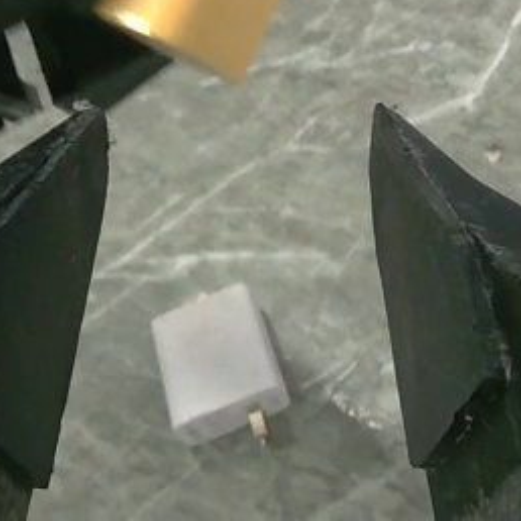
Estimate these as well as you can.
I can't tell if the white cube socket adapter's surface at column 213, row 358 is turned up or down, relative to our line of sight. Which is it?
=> up
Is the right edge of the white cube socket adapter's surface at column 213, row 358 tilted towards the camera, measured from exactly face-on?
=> yes
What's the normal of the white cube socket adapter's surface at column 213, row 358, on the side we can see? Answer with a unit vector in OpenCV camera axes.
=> [-0.23, -0.42, -0.88]
